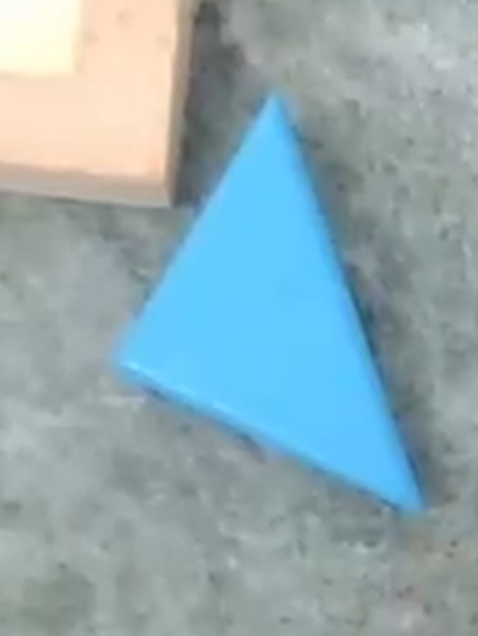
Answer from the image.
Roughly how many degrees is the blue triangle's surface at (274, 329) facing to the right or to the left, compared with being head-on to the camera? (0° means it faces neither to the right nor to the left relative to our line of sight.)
left by 2°
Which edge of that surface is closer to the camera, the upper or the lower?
lower
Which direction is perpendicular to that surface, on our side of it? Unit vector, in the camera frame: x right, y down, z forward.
[-0.06, -0.21, -0.98]
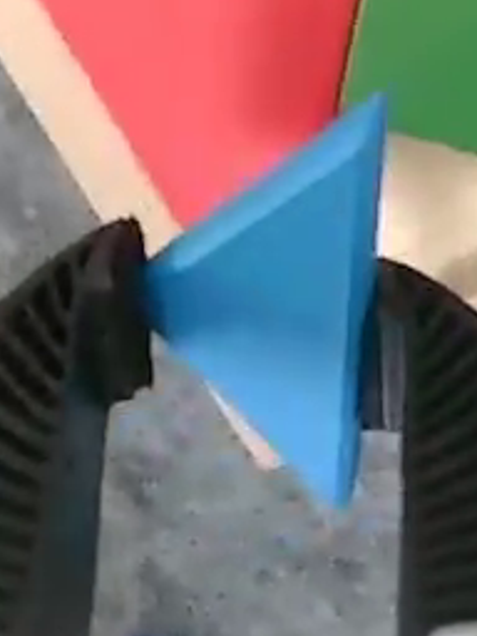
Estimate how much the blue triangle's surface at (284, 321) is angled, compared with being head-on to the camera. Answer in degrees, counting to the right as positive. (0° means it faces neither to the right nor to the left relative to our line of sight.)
-19
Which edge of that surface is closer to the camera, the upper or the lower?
upper
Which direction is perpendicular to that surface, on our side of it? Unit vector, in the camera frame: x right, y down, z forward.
[-0.30, 0.56, -0.77]
